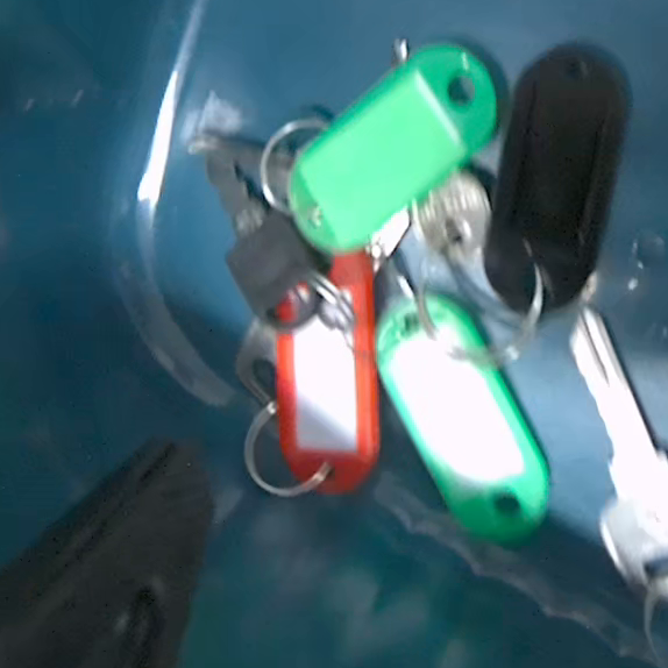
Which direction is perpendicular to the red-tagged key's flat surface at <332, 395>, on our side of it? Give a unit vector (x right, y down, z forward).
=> [-0.38, 0.27, -0.89]
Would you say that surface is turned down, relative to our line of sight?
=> Yep
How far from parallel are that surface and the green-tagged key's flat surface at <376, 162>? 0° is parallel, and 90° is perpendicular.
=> 4°
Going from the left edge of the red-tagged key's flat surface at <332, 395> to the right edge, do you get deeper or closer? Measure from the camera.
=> Closer
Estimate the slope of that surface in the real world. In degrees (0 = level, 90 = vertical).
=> 7°
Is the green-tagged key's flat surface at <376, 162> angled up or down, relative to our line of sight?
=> Down
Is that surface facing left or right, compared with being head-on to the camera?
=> Left
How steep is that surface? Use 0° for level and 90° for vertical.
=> 12°
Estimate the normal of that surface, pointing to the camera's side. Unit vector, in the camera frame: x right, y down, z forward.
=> [-0.34, 0.33, -0.88]
